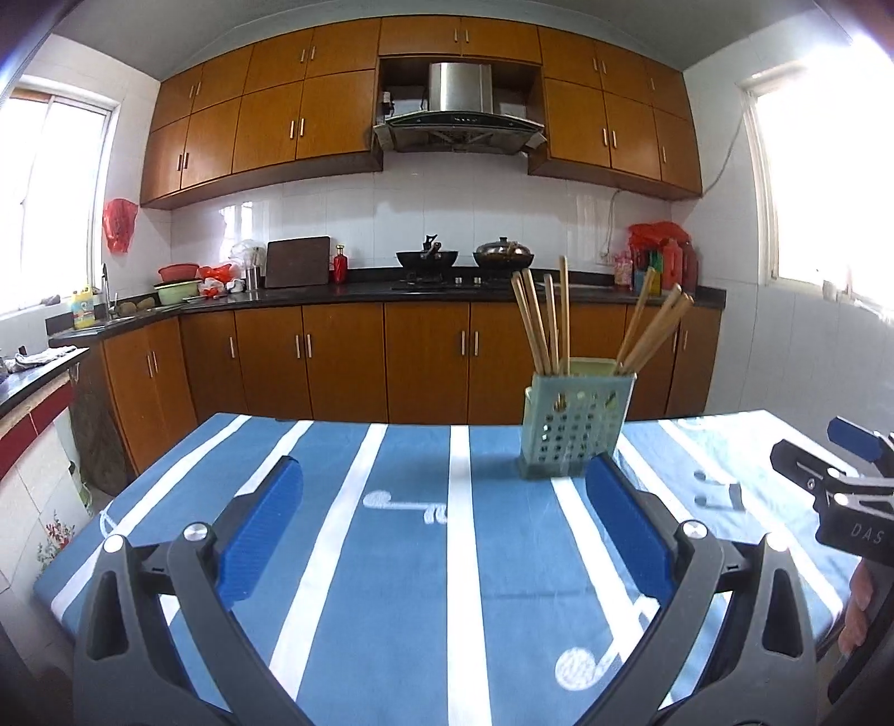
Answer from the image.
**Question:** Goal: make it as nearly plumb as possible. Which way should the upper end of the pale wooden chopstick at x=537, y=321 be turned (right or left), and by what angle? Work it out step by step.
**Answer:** Ends: upper x=525, y=268; lower x=548, y=375
Axis, lower to upper (right, down, forward): x=-0.32, y=-0.77, z=-0.56
Up: x=0.01, y=-0.96, z=-0.30
Result: turn it 15 degrees right

